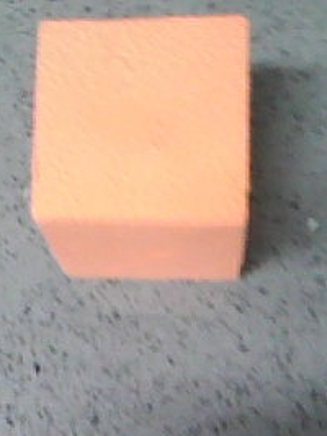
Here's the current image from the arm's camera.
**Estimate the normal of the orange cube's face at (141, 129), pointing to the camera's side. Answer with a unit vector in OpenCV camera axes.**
[-0.02, -0.34, -0.94]

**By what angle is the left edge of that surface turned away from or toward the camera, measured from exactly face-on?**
3° away from the camera

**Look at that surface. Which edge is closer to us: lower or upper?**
the lower edge

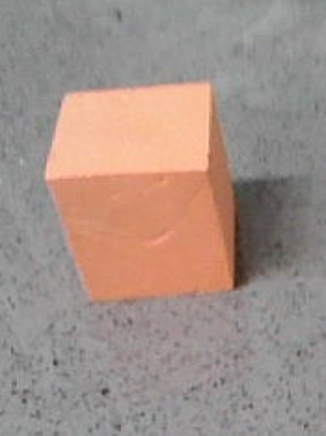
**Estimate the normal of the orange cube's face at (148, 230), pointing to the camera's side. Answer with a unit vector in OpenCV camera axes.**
[-0.07, 0.61, -0.79]

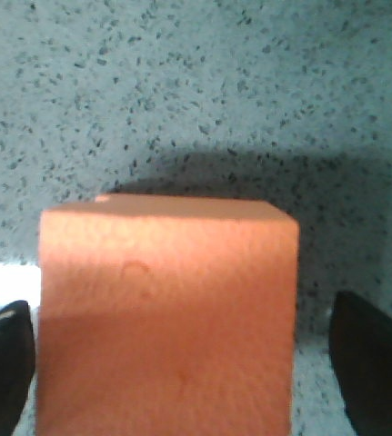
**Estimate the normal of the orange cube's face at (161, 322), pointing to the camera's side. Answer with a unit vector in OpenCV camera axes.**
[0.01, 0.07, -1.00]

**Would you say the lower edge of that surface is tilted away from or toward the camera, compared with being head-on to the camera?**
away from the camera

